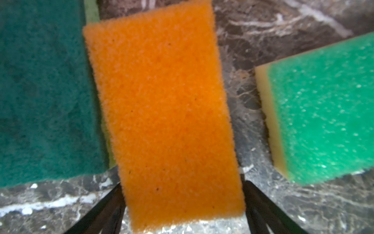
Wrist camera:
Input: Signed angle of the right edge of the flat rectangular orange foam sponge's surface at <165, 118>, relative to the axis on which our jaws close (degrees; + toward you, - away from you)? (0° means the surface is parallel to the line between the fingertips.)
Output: 2
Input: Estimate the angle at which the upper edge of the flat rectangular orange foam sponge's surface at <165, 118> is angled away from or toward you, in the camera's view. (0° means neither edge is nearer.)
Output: toward by 7 deg
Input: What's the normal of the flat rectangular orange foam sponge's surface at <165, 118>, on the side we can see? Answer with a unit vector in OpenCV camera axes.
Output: [0.01, 0.12, -0.99]
